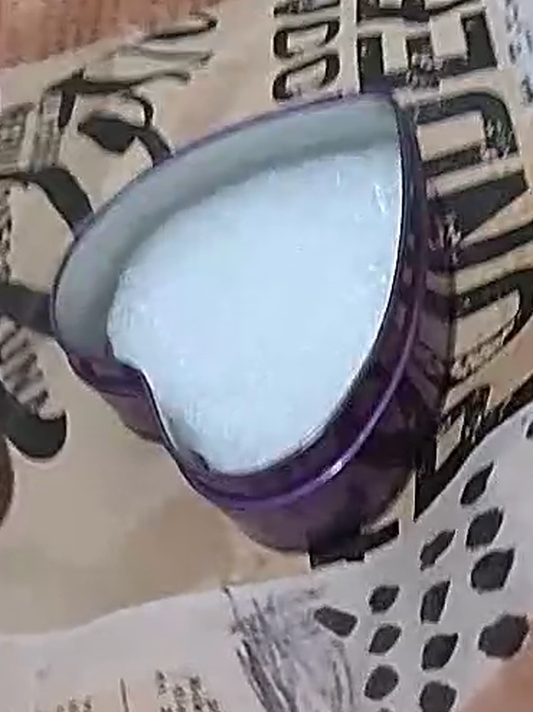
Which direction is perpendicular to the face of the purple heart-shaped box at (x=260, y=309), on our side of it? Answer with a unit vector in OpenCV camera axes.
(-0.43, -0.49, -0.76)

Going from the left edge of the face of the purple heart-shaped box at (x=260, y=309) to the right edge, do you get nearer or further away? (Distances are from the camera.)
nearer

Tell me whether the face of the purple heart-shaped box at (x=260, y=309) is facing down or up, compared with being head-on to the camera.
up

